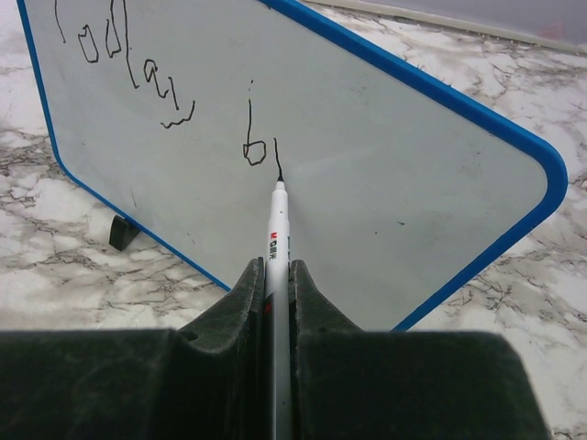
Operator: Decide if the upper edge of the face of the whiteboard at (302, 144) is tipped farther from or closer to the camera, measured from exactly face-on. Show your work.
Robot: Normal (right, down, forward): x=-0.48, y=0.55, z=-0.68
Result: closer
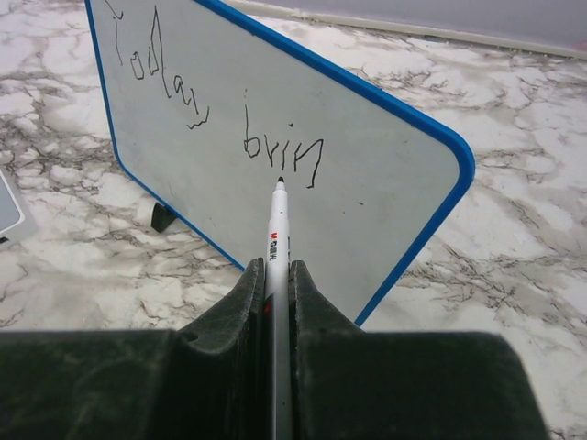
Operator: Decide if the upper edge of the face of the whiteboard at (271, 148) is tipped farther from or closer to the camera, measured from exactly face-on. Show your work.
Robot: Normal (right, down, forward): x=-0.60, y=0.50, z=-0.62
Result: closer
